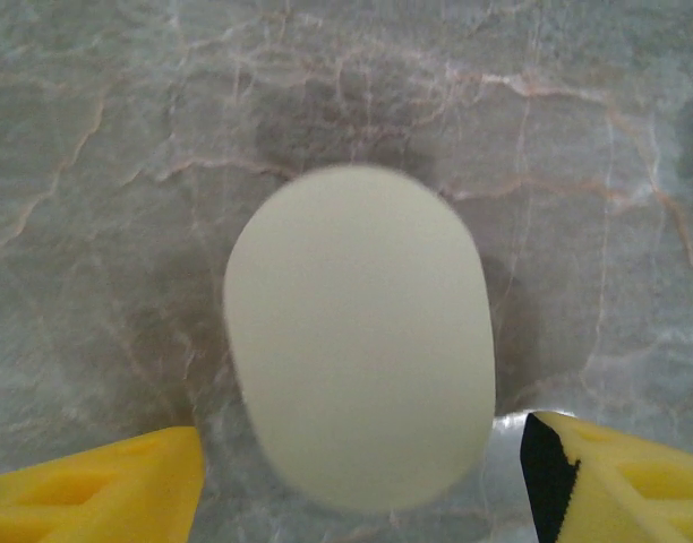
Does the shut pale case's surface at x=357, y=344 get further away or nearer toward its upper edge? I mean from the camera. nearer
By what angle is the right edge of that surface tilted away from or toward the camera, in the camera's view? 3 degrees away
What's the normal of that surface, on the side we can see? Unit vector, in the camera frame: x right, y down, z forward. x=0.03, y=0.23, z=-0.97
